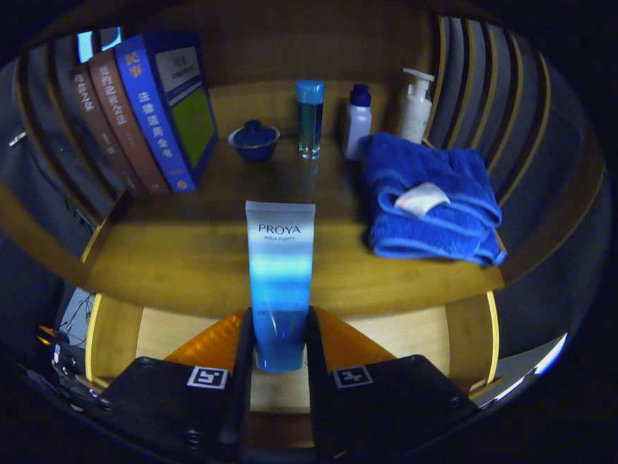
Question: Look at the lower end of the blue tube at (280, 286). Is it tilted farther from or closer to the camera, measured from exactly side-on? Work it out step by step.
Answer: Ends: lower (280, 371); upper (281, 200)
Axis, upper to lower (right, down, forward): [-0.01, 1.00, 0.09]
Result: farther from the camera

